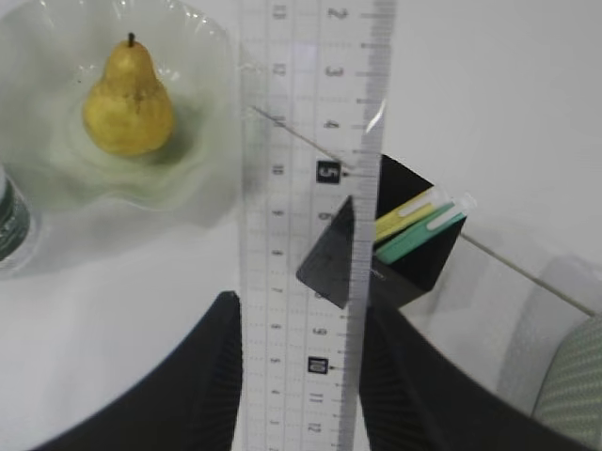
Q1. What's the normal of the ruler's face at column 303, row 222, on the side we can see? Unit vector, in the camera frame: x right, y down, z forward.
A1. x=-0.09, y=0.41, z=-0.91

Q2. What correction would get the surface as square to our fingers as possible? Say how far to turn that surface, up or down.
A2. Turn it 2 degrees down.

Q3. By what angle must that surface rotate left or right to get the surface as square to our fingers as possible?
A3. Turn it 7 degrees right.

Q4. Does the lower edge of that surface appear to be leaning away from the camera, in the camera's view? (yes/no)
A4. Yes.

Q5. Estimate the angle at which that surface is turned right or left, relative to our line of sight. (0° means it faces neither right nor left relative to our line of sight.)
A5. 5 degrees left.

